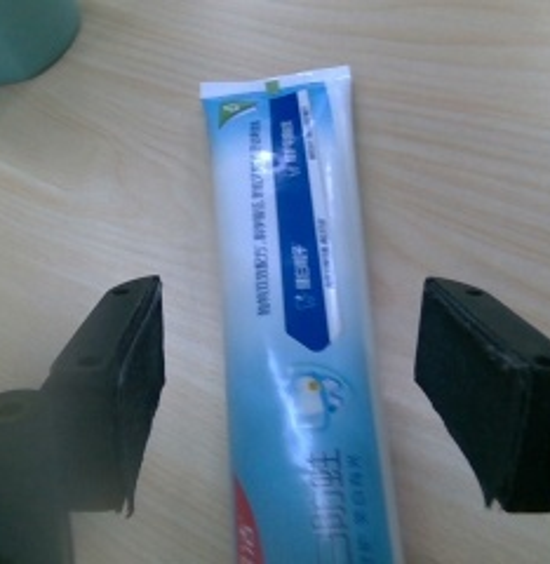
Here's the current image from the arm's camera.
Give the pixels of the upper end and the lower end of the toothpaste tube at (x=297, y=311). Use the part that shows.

(x=276, y=74) and (x=319, y=563)

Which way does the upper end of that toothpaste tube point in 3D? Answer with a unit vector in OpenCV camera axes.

x=-0.05, y=-0.85, z=0.53

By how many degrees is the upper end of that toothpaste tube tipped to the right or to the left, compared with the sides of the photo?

To the left by 5°.

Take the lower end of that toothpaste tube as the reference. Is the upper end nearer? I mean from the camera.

No.

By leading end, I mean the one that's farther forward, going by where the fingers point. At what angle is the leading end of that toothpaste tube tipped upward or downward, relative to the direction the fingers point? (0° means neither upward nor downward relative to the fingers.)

Upward by 40°.

